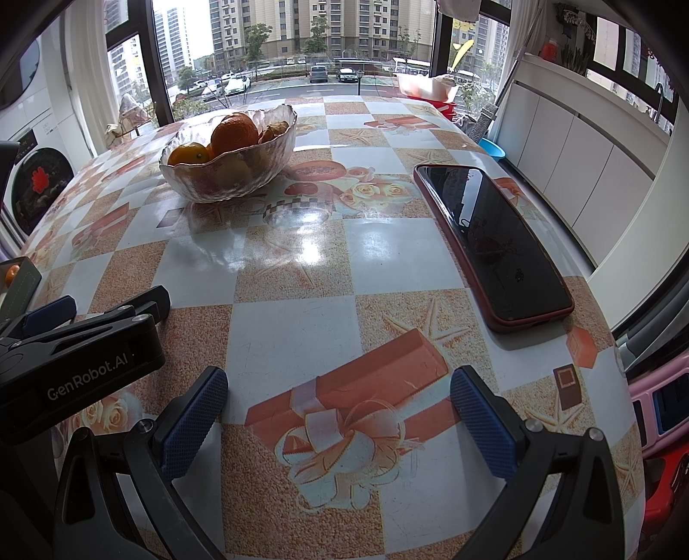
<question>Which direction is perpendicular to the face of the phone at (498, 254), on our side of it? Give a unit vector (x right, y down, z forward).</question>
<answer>[-0.04, -0.61, -0.79]</answer>
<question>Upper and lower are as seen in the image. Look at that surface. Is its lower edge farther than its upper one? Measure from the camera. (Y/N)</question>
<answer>N</answer>
